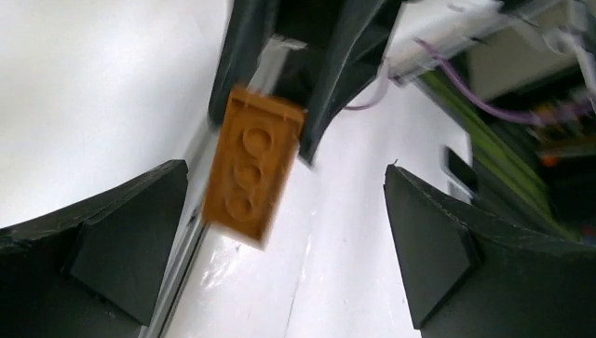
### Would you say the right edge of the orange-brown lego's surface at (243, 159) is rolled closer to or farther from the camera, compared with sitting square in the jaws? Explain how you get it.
Normal (right, down, forward): x=-0.18, y=0.27, z=-0.95
Line between the fingertips: x=1.00, y=0.01, z=0.00
Result: closer

